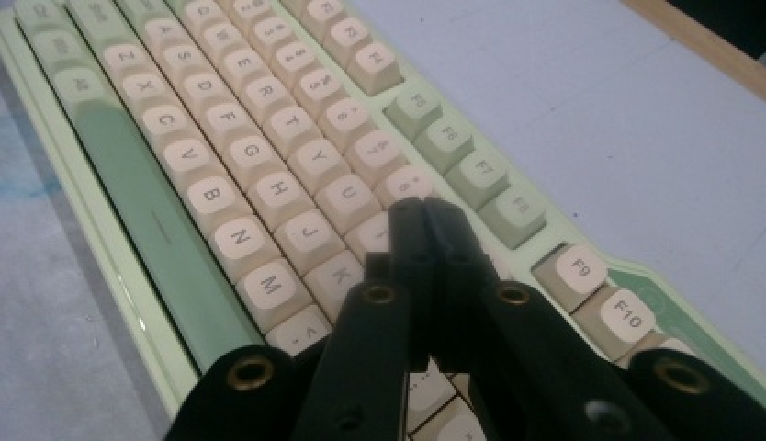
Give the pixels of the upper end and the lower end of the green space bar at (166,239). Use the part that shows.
(90,105) and (234,358)
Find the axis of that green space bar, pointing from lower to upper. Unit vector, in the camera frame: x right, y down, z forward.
x=-0.60, y=-0.72, z=0.34
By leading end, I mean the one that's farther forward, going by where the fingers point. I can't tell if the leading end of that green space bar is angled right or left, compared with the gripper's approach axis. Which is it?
left
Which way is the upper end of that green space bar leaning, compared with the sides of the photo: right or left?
left
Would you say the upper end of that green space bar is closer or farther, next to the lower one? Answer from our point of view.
farther
